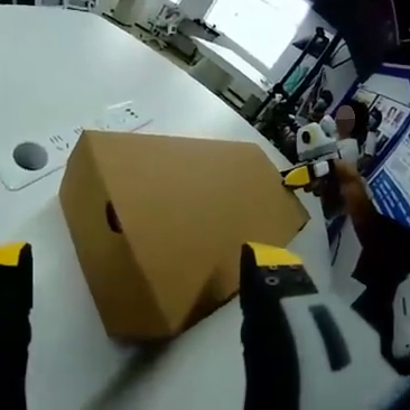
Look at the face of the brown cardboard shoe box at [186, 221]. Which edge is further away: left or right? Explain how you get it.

Normal (right, down, forward): [0.61, -0.52, -0.59]
Result: the right edge

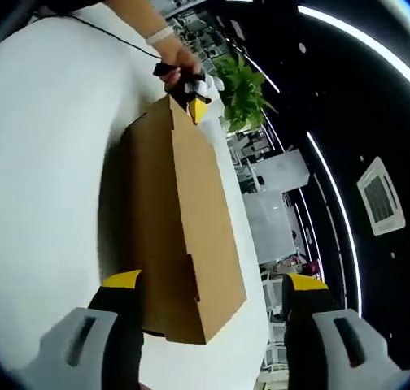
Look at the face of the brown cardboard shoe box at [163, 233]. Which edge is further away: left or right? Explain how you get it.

Normal (right, down, forward): [-0.43, -0.32, -0.84]
Result: the left edge

